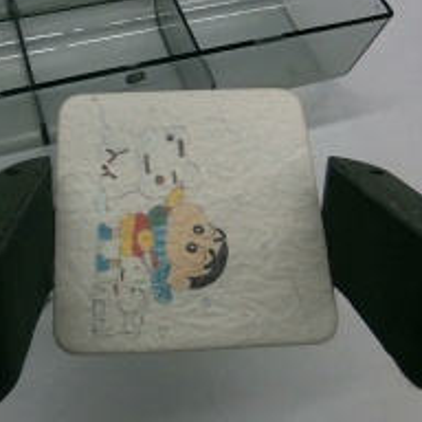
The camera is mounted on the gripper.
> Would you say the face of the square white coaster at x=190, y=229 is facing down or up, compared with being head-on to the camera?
up
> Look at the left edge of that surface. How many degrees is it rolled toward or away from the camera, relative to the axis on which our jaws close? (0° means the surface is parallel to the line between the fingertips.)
1° toward
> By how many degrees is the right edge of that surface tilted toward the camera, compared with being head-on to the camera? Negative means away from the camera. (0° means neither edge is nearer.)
-6
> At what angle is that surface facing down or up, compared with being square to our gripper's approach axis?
38° up
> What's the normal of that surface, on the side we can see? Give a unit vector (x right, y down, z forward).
(0.14, -0.24, -0.96)
